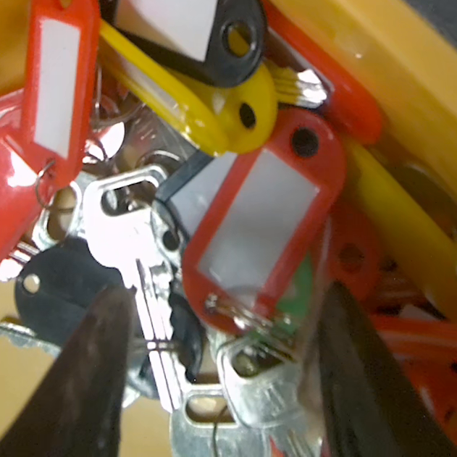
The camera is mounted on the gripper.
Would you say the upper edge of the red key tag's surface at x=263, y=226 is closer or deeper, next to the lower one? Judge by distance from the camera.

closer

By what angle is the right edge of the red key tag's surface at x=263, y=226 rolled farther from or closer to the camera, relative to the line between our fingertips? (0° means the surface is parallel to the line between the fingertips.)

closer to the camera by 14 degrees

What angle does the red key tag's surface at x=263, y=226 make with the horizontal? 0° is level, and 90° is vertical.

6 degrees

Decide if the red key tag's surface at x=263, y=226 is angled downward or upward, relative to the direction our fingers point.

upward

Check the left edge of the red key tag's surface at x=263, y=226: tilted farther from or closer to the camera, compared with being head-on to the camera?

farther from the camera

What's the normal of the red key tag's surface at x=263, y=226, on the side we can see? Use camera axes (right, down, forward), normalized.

x=-0.23, y=0.32, z=-0.92

